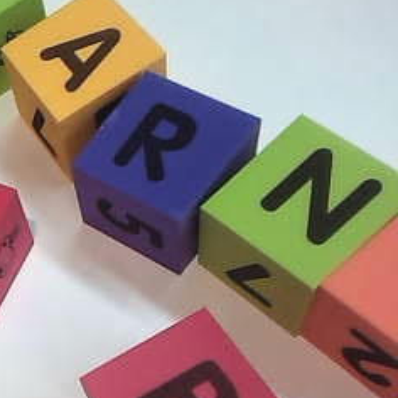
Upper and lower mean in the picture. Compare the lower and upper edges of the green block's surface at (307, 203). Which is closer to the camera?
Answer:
lower
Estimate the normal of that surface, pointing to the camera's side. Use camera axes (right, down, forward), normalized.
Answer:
(0.00, -0.47, -0.88)
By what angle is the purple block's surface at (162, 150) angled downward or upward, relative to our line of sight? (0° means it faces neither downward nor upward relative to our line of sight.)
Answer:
31° up
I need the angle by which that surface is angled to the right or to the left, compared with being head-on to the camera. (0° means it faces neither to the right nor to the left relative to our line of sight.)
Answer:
3° left
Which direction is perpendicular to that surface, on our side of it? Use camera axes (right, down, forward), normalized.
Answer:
(0.00, -0.47, -0.88)
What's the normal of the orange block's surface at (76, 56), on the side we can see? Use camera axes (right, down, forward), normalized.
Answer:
(0.01, -0.47, -0.88)
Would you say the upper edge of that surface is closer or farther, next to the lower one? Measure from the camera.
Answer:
farther
